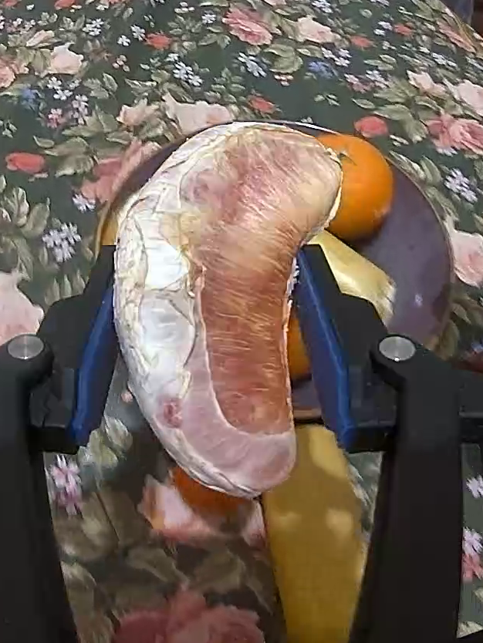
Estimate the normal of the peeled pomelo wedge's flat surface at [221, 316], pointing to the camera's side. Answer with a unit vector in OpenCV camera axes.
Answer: x=0.48, y=-0.27, z=-0.83
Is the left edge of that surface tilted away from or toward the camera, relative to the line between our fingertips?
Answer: toward
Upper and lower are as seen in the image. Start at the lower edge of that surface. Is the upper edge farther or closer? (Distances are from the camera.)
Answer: farther
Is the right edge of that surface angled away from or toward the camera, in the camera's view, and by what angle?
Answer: away by 28 degrees
